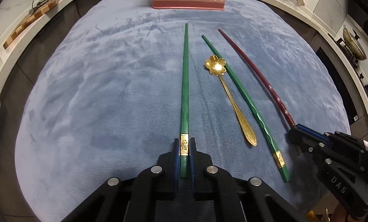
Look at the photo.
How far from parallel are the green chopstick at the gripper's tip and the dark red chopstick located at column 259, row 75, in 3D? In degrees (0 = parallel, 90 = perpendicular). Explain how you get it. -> Ends: upper column 186, row 23; lower column 184, row 178
Axis, lower to upper (right, down, forward): [0.02, -0.89, 0.46]
Other ends: upper column 218, row 29; lower column 293, row 126
Other axis, lower to upper: [-0.37, -0.83, 0.42]
Result: 23°
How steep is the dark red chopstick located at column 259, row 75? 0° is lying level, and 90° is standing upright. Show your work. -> Ends: upper column 218, row 29; lower column 293, row 126
Axis, lower to upper (right, down, forward): [-0.37, -0.83, 0.42]
Up: [0.09, -0.45, -0.89]
Result: 1°
